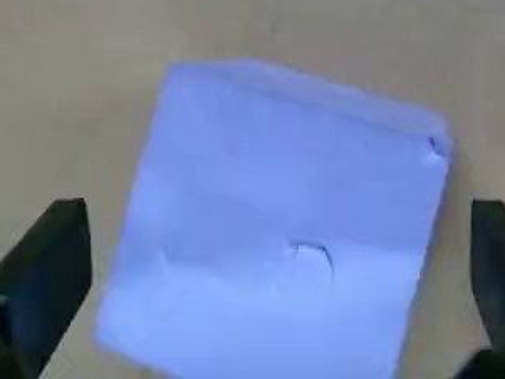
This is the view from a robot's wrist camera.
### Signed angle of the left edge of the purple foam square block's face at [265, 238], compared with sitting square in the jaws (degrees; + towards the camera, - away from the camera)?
-8

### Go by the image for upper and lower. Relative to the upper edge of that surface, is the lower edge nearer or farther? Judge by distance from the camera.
Farther

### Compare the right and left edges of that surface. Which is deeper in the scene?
Left

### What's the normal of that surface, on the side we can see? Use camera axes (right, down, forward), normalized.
x=-0.25, y=0.15, z=-0.96

